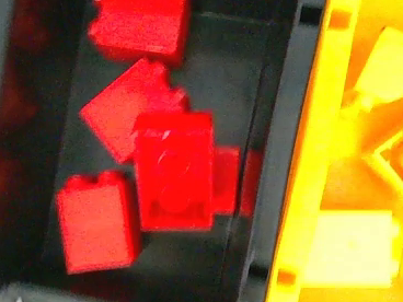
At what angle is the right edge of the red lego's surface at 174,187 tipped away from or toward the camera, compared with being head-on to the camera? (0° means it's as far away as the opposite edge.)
1° away.

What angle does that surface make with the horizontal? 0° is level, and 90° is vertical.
14°.

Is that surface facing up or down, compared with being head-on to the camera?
Down.

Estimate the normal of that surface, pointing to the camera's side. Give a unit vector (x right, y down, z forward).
(0.08, 0.19, -0.98)

